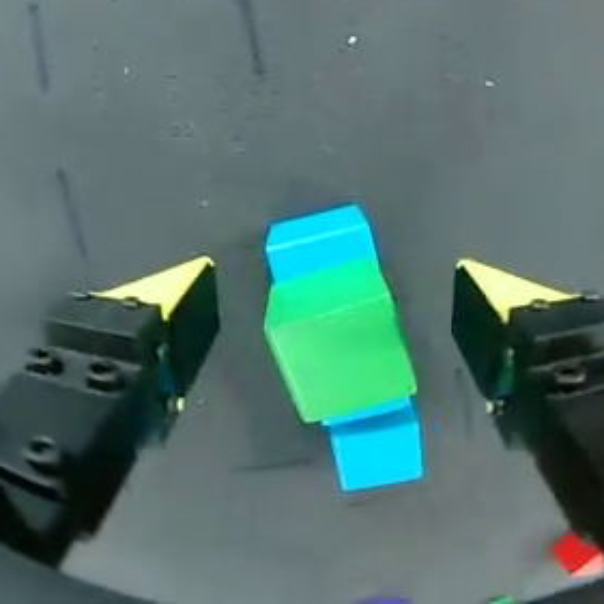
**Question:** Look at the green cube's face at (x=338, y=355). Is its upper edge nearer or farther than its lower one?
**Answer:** Nearer

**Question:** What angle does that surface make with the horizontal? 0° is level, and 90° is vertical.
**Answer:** 1°

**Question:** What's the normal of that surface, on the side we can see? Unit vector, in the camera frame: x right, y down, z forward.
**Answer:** (-0.02, 0.39, -0.92)

